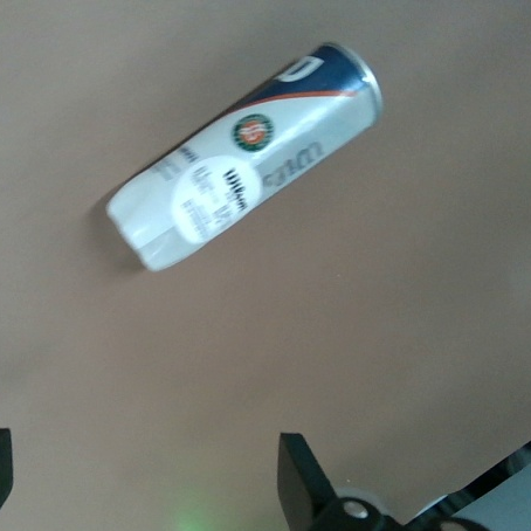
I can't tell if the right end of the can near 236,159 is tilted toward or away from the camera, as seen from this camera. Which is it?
away from the camera
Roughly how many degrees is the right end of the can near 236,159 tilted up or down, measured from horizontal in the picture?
up by 37 degrees
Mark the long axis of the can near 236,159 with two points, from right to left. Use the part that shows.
364,62 and 127,242
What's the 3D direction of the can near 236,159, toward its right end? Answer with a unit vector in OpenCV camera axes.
x=0.79, y=-0.60, z=0.15
